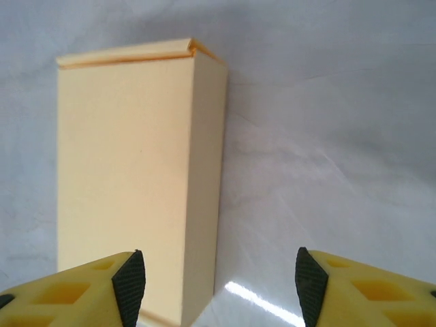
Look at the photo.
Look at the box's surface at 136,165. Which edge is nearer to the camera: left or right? right
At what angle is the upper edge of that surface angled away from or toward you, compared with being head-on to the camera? 7 degrees toward
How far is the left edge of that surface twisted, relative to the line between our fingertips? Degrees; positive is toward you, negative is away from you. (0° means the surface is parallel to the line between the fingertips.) -24
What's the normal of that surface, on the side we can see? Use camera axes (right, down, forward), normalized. [-0.40, 0.08, -0.91]
